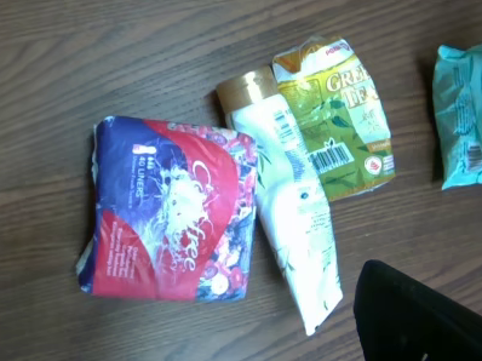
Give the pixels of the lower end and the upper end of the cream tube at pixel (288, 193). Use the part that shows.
(329, 331) and (252, 71)
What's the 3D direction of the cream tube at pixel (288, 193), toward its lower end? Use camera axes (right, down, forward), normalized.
x=0.26, y=0.96, z=0.08
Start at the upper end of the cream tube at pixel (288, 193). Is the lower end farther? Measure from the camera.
yes
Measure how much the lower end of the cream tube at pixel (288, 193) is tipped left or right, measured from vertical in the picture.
right by 16°
